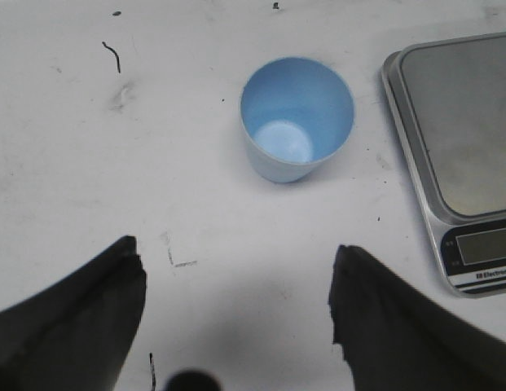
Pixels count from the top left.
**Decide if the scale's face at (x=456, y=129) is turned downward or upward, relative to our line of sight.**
up

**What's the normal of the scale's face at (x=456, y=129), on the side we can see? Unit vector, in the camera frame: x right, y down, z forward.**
[0.02, -0.22, -0.97]

